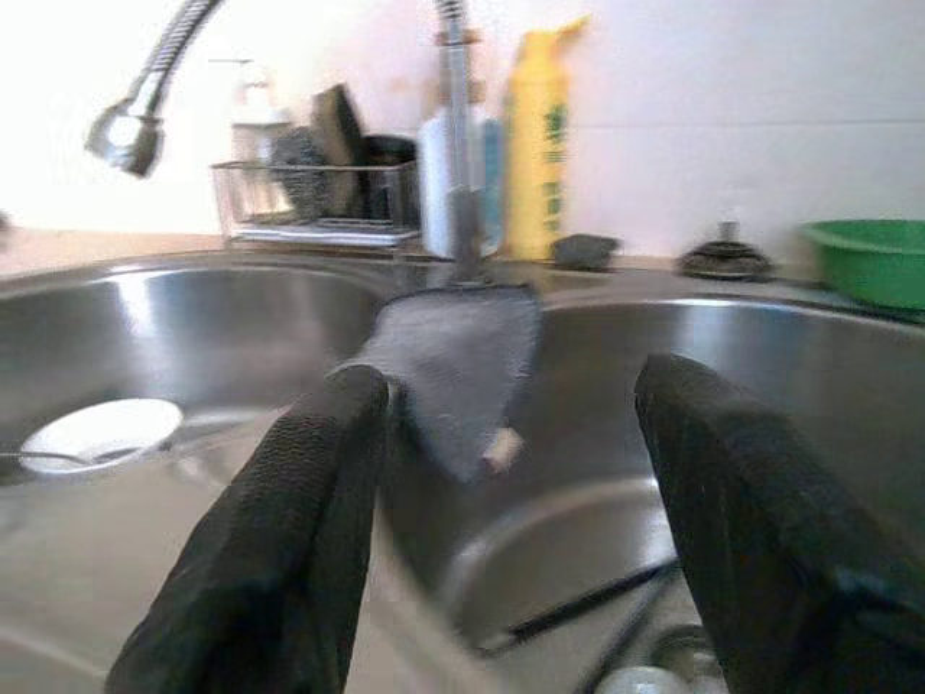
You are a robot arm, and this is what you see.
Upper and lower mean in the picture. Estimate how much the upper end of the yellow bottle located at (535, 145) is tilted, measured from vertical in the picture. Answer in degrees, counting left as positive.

-2

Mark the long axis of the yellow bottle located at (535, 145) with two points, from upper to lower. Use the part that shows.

(539, 15) and (531, 261)

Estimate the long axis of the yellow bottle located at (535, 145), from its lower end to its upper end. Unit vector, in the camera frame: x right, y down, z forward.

x=0.00, y=-0.96, z=-0.30

